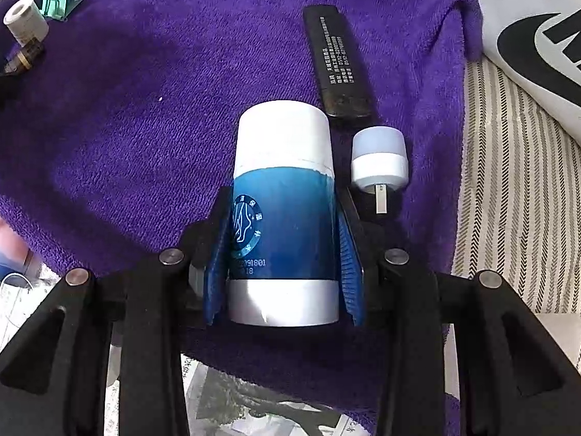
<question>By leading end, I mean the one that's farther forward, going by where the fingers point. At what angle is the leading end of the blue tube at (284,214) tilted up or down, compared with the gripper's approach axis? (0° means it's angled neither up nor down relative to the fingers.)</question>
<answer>41° up.</answer>
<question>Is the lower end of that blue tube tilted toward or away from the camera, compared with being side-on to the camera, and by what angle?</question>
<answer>19° toward.</answer>
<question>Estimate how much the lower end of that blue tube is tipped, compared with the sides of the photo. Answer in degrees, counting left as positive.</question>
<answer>-1</answer>
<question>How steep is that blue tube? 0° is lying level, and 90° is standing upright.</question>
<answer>2°.</answer>
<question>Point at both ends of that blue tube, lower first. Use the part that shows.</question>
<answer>(286,327) and (283,100)</answer>
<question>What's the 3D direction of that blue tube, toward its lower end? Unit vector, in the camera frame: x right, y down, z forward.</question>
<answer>x=0.02, y=0.96, z=-0.27</answer>
